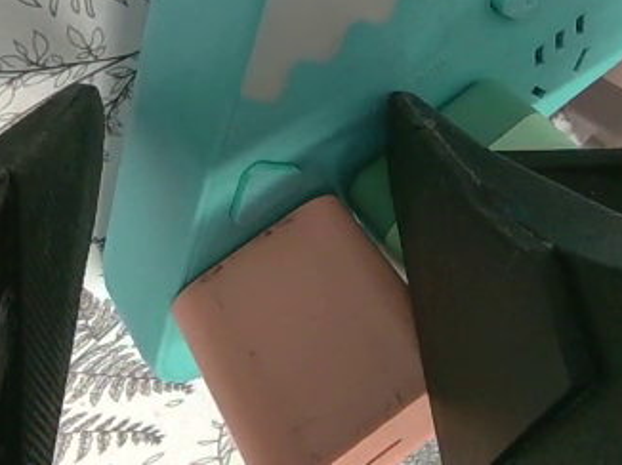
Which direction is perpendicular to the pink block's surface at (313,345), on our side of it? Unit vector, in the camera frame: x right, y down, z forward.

[-0.18, -0.34, -0.92]

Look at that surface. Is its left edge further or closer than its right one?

Further.

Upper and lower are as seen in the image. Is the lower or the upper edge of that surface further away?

The upper edge.

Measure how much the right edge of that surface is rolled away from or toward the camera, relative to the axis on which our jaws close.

14 deg toward the camera.

